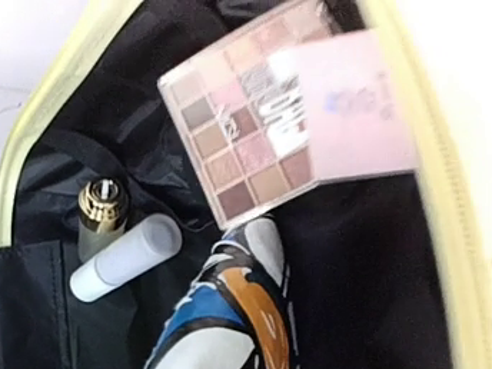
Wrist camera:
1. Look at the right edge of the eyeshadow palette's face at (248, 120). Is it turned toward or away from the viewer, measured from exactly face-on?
Toward
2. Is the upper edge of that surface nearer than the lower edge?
No
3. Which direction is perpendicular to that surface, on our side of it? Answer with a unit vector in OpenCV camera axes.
[-0.46, -0.10, -0.88]
